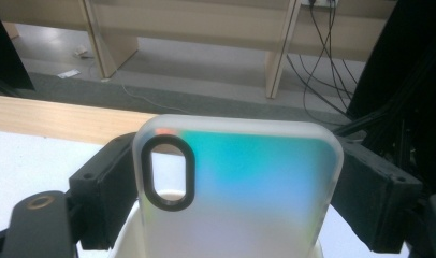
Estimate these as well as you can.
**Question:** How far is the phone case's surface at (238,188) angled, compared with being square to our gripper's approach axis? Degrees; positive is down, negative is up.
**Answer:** 5

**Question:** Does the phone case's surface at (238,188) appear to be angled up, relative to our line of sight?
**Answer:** no

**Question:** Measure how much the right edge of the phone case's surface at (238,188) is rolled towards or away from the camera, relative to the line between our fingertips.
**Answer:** 1° towards

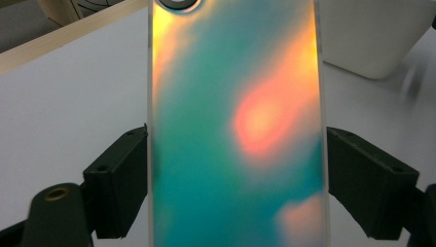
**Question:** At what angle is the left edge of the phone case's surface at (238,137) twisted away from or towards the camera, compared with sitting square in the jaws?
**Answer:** 2° away

